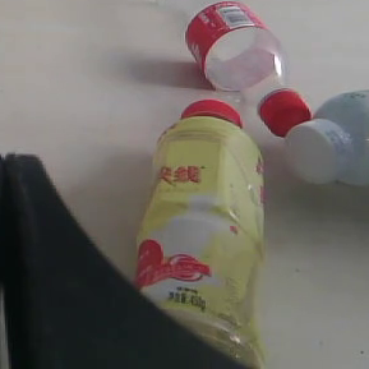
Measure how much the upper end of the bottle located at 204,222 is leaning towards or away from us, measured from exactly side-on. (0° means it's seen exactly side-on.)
away from us by 49 degrees

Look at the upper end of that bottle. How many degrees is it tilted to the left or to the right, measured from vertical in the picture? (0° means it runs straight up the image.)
to the right by 1 degree

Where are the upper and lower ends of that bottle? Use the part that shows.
205,100 and 202,359

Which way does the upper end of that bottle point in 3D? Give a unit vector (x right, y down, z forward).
(0.06, -0.64, 0.76)

